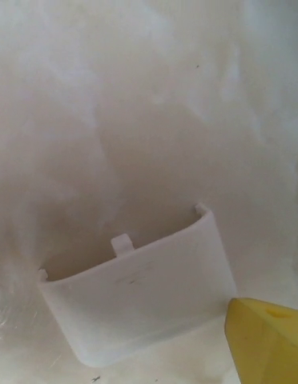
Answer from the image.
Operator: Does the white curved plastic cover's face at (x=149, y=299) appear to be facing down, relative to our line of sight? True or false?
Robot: true
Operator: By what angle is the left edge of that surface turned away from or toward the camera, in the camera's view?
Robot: 18 degrees toward
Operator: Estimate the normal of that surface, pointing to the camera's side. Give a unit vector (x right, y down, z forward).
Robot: [0.27, 0.24, -0.93]
